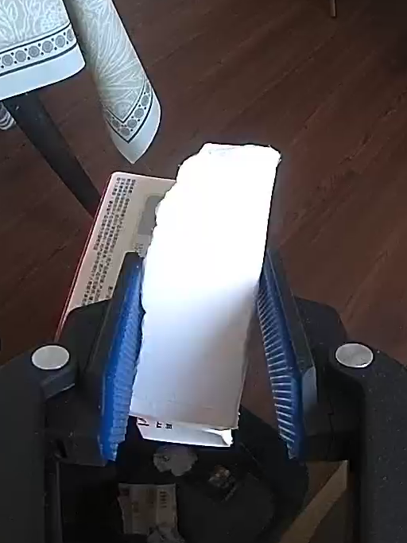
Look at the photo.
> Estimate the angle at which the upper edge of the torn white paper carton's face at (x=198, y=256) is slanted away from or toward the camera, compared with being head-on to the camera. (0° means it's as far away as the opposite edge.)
23 degrees away
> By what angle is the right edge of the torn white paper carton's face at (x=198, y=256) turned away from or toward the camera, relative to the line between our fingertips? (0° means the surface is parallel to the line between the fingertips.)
0 degrees
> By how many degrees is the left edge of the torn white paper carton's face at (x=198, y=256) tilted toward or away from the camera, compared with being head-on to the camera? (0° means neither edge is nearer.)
0 degrees
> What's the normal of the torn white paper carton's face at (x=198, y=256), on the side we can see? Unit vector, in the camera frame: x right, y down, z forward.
x=0.01, y=-0.36, z=-0.93
